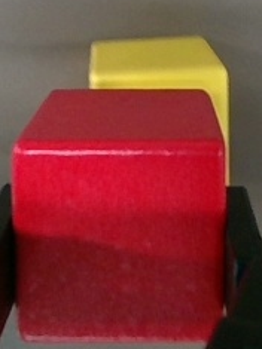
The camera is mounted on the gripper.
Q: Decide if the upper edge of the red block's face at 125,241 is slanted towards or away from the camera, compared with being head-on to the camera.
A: towards the camera
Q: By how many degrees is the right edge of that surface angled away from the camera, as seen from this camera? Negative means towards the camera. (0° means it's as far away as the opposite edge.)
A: -3
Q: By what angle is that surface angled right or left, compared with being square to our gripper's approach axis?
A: 0 deg
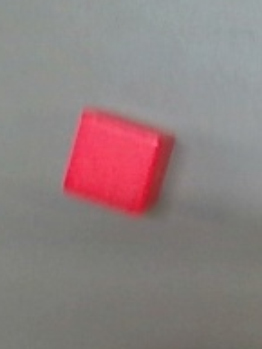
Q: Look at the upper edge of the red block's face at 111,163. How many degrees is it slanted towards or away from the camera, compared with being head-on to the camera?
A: towards the camera by 2 deg
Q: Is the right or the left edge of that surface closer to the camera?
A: the right edge
